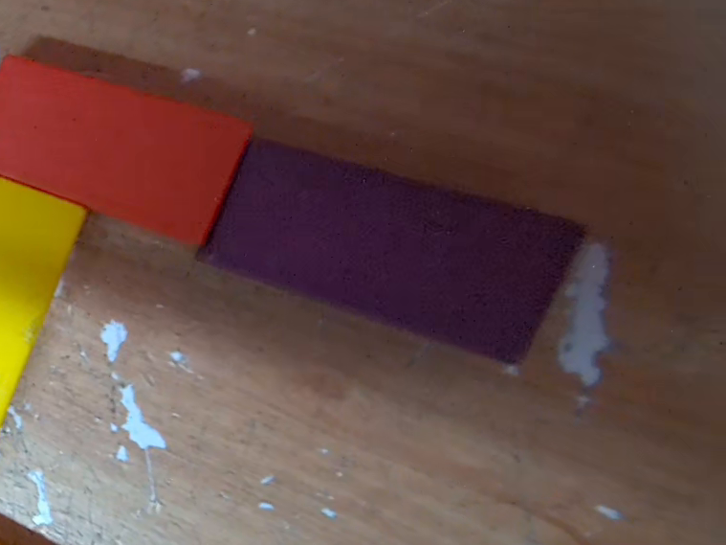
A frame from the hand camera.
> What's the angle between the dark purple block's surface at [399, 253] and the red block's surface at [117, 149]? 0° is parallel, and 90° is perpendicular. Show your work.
Normal (right, down, forward): x=0.32, y=0.07, z=-0.95
Other normal: x=0.32, y=0.03, z=-0.95
Result: 2°.
